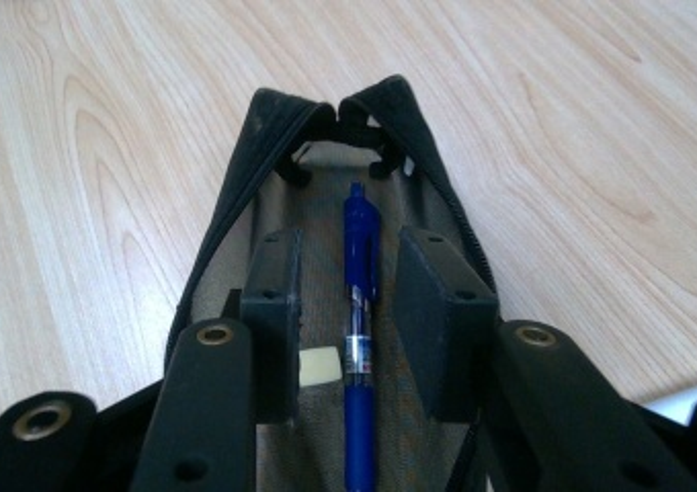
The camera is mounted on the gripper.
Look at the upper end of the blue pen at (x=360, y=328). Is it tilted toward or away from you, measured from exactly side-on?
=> away
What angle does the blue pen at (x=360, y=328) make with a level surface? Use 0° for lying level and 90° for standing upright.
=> 0°
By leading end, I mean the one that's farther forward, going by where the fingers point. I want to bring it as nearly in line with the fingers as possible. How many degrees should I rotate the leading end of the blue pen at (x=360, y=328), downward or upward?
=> turn it 51° down
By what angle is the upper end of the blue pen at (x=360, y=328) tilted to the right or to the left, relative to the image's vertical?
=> 1° right
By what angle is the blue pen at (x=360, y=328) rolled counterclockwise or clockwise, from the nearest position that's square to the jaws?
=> 4° CW
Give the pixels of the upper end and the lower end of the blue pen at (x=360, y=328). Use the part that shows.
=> (x=361, y=183) and (x=358, y=491)
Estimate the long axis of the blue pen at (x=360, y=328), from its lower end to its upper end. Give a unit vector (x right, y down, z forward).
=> (0.02, -0.93, 0.37)
